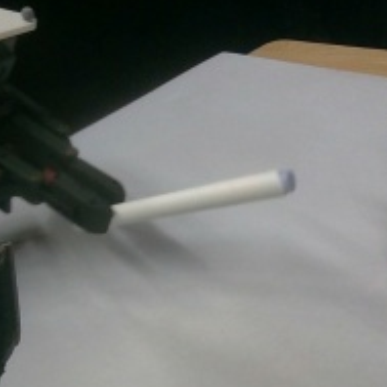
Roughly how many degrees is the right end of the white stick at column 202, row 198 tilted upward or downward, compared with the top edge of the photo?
Up by 11 deg
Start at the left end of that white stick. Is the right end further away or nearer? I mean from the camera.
Nearer
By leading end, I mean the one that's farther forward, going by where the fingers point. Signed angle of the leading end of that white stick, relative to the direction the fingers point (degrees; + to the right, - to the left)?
-51
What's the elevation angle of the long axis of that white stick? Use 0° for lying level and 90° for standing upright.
16 deg
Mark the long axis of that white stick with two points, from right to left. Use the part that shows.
column 294, row 179 and column 111, row 216
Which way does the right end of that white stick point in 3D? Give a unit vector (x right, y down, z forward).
(0.76, -0.16, -0.63)
